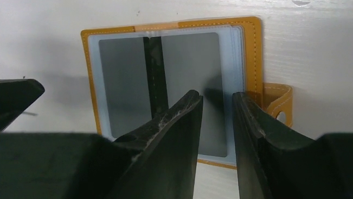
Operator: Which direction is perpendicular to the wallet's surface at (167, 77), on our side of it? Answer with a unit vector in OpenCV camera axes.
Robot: [-0.57, 0.28, -0.77]
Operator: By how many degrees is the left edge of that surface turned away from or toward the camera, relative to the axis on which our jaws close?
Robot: 25° away
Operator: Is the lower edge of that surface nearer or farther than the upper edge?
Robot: farther
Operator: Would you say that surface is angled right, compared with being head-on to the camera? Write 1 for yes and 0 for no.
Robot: 0
